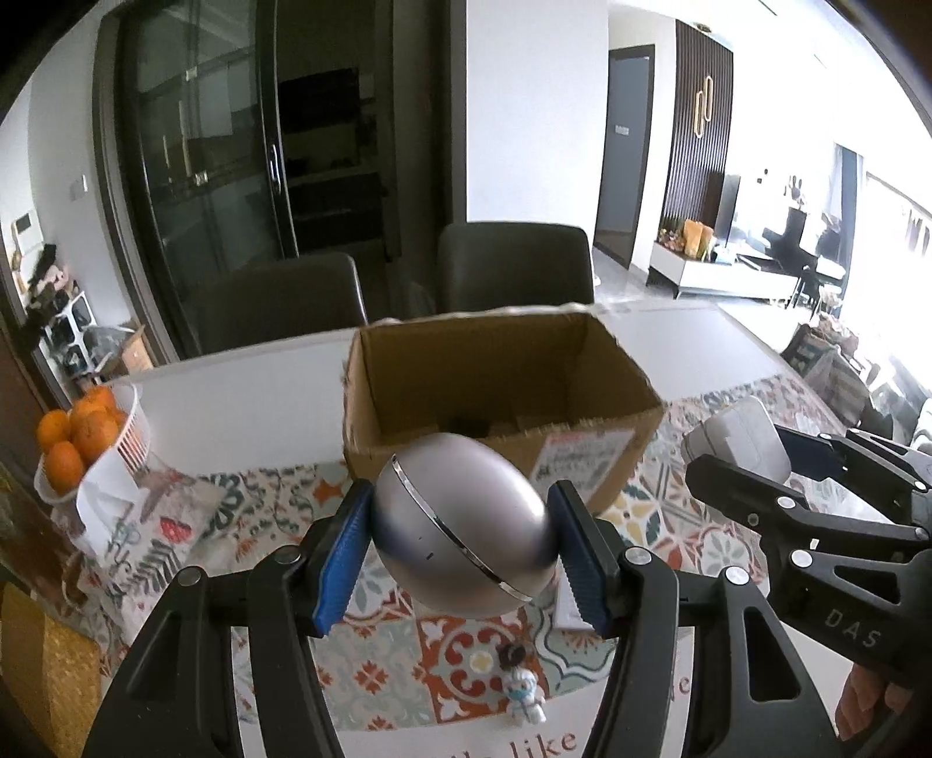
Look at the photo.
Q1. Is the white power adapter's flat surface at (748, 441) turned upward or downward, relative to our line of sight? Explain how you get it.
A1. Normal (right, down, forward): [0.13, -0.54, -0.83]
Result: upward

